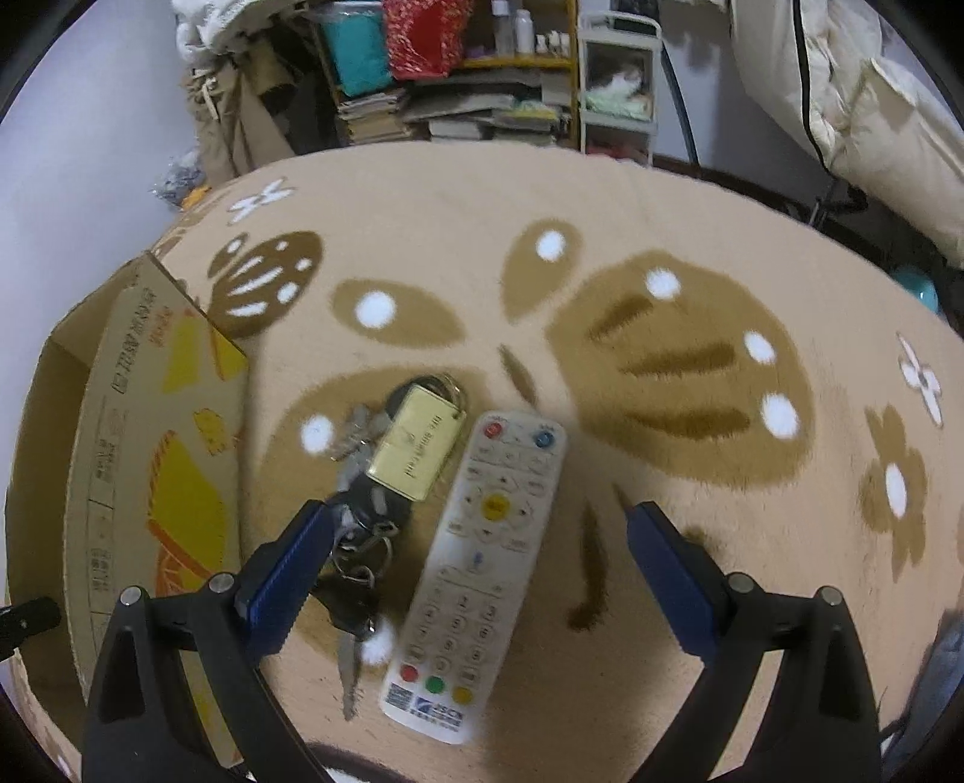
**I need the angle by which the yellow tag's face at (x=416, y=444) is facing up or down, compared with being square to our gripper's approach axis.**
26 deg up.

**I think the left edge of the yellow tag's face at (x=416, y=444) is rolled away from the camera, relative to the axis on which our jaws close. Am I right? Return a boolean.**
False

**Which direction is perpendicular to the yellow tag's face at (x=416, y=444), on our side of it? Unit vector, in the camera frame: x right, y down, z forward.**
(0.22, -0.21, -0.95)

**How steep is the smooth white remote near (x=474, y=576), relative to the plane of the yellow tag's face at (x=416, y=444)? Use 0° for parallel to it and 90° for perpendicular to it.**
10 deg.

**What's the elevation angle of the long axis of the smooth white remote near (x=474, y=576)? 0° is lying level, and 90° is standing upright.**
2 deg.

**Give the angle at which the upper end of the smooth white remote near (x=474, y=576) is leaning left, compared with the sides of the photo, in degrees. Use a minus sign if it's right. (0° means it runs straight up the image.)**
-19

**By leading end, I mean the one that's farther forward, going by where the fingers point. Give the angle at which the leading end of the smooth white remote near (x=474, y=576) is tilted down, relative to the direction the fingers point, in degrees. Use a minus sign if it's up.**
-49

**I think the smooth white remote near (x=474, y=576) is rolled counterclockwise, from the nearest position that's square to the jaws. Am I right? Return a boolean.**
False

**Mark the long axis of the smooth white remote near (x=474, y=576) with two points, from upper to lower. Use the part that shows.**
(x=526, y=413) and (x=415, y=732)

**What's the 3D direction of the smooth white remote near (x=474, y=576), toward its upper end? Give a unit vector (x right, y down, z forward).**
(0.31, -0.84, 0.44)

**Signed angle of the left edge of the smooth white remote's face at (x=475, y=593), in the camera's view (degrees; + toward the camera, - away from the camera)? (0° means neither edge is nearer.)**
-13

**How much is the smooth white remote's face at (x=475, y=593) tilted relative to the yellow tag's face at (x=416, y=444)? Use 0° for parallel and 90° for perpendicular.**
31 deg.

